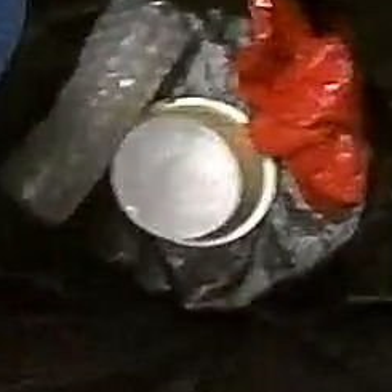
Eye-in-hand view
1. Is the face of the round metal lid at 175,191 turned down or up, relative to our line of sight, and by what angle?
21 degrees down
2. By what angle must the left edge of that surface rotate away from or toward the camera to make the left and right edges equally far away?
turn it 2 degrees toward the camera
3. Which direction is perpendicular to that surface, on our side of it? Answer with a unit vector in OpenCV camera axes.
x=-0.02, y=0.36, z=-0.93
